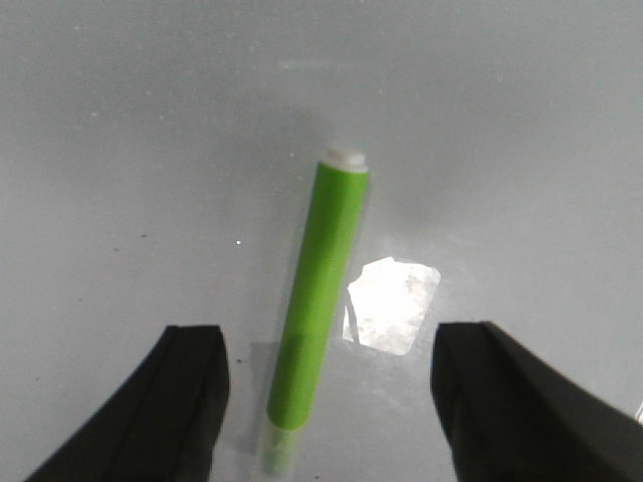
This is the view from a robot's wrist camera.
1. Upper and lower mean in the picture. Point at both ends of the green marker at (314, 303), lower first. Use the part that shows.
(275, 474) and (349, 150)
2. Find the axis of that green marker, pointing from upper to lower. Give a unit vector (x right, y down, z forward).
[-0.21, 0.92, 0.33]
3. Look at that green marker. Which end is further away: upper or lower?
the lower end
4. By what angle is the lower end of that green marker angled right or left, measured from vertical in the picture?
left by 13°
